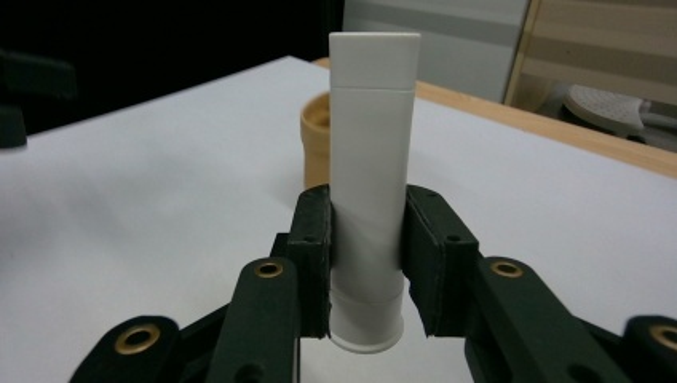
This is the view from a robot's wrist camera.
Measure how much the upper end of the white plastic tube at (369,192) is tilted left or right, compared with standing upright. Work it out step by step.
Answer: Ends: upper (376,32); lower (362,352)
Axis, lower to upper (right, down, forward): (0.01, -0.95, -0.33)
Up: (-0.03, -0.79, -0.62)
Result: 1 deg right
